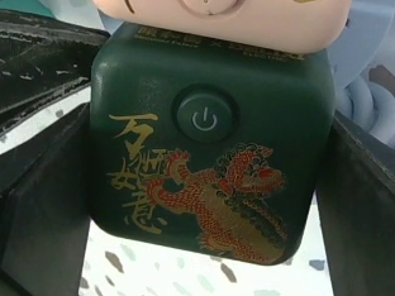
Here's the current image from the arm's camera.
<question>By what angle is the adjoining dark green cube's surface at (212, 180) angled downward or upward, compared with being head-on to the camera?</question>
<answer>36° downward</answer>
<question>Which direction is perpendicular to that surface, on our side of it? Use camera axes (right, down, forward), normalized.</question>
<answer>[-0.14, 0.53, -0.83]</answer>
